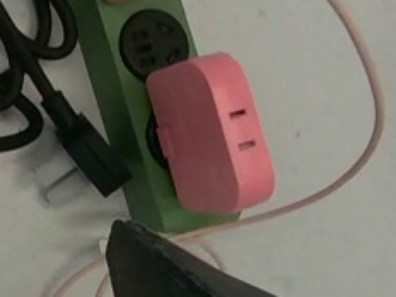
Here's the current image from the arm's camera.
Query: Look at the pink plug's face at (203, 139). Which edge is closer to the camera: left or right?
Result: the right edge
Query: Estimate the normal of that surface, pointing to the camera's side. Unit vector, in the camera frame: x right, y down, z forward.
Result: x=-0.83, y=0.24, z=-0.51
